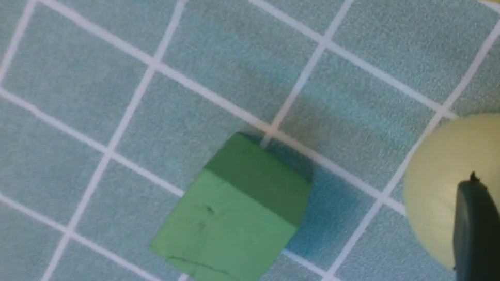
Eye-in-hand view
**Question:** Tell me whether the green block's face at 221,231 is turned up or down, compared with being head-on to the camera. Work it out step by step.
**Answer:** Normal (right, down, forward): (-0.27, 0.27, -0.92)
Result: Down

